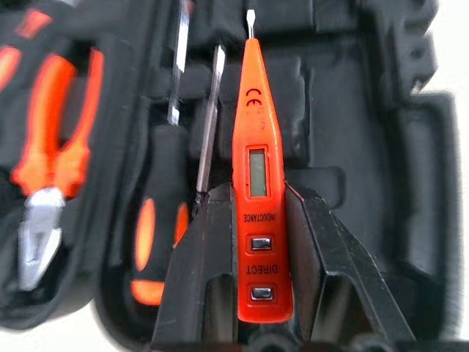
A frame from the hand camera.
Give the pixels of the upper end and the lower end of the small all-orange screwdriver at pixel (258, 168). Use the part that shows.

(249, 9) and (266, 323)

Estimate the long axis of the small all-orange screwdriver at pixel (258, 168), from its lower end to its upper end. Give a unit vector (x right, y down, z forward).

(-0.03, -0.96, 0.29)

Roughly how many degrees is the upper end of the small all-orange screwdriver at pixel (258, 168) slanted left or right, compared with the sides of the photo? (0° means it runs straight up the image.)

3° left

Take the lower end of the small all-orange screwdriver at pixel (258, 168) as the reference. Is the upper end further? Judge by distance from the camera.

yes

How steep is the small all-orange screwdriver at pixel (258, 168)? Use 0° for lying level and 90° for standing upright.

2°

